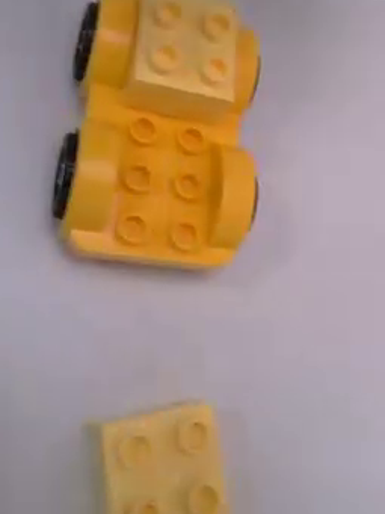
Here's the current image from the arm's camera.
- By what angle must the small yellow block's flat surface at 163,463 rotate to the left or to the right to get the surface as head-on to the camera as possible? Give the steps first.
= Normal (right, down, forward): [0.33, -0.27, -0.90]
Result: Turn it left by 17 degrees
